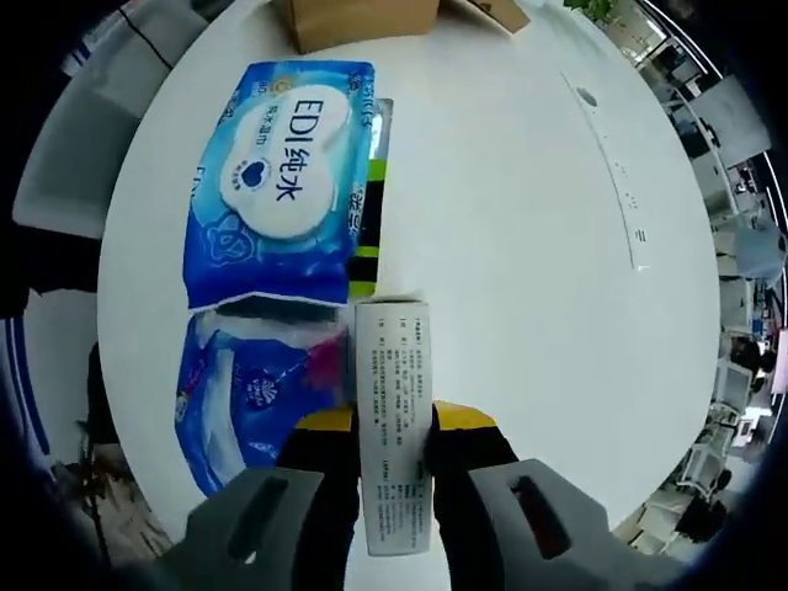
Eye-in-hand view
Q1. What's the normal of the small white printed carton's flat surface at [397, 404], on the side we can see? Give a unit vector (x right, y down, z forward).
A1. x=0.07, y=-0.17, z=-0.98

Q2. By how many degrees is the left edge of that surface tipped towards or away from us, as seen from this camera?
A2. 5° towards us

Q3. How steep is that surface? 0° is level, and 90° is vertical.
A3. 6°

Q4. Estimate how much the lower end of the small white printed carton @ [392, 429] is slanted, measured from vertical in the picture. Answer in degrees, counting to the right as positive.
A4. 1

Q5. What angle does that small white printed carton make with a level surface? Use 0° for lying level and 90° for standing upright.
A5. 6°

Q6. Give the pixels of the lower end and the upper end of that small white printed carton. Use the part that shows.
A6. [396, 556] and [390, 297]

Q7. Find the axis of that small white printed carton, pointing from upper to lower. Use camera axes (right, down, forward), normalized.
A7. x=0.02, y=0.99, z=-0.17

